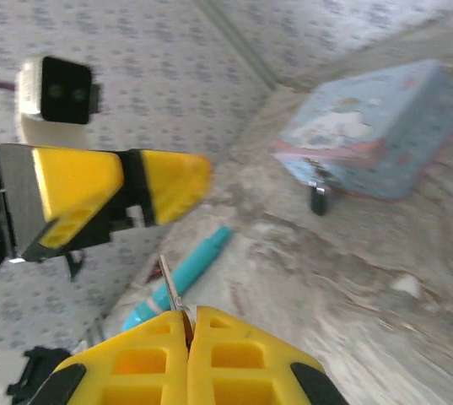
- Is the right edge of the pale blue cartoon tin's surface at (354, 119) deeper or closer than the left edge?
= Closer
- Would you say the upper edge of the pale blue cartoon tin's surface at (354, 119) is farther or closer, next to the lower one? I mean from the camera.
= Farther
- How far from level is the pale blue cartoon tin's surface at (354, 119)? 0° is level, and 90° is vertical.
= 1 degree
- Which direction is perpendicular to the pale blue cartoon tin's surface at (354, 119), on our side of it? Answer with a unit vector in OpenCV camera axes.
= x=-0.67, y=-0.59, z=-0.44
